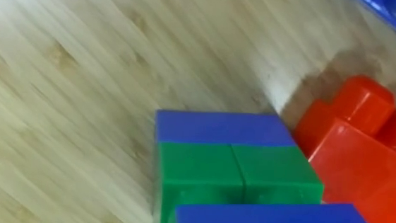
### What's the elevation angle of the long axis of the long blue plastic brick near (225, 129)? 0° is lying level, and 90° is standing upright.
4 degrees.

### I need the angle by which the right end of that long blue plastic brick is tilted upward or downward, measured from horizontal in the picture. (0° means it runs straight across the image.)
2 degrees downward.

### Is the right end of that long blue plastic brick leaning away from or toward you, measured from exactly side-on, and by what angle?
4 degrees away from me.

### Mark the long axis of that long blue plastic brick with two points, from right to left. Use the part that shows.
(295, 132) and (155, 126)

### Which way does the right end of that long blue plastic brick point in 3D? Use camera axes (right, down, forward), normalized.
(1.00, 0.04, 0.02)

